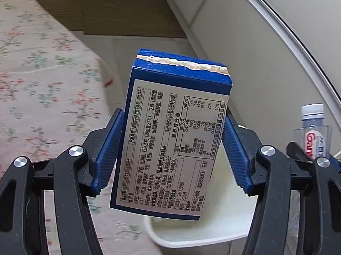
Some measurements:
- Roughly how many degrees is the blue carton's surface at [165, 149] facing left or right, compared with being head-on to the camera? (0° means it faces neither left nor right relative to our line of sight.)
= 4 deg right
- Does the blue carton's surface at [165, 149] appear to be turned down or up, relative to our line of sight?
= down
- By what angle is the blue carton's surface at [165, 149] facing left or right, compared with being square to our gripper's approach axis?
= 6 deg right
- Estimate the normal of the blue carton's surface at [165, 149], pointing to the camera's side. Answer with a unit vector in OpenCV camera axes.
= x=0.09, y=0.20, z=-0.97
